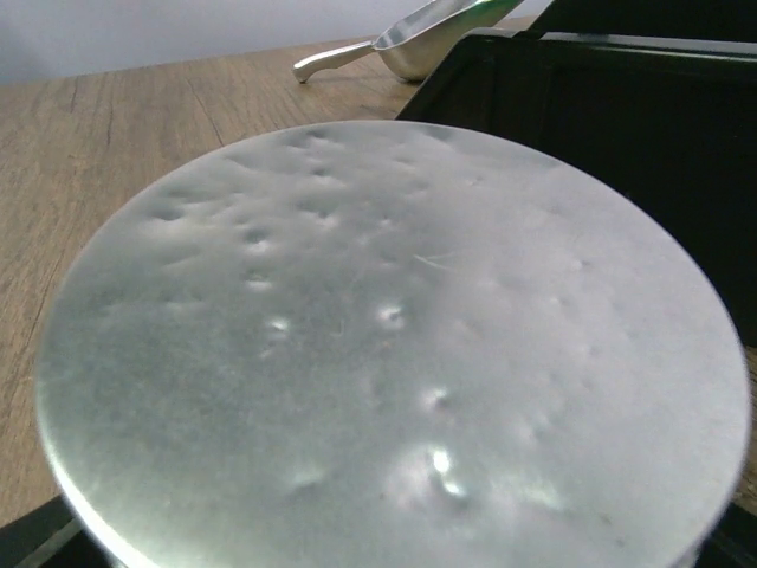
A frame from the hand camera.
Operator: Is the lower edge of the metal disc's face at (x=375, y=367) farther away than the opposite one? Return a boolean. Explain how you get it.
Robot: Normal (right, down, forward): [0.04, -0.67, -0.75]
Result: False
